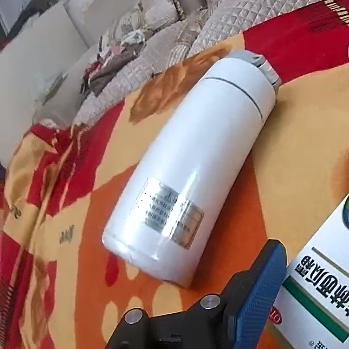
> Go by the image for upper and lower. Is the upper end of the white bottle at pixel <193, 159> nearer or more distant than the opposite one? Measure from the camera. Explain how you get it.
Ends: upper <260, 55>; lower <143, 271>
Axis, lower to upper (right, down, forward): (0.48, -0.83, 0.28)
Result: more distant
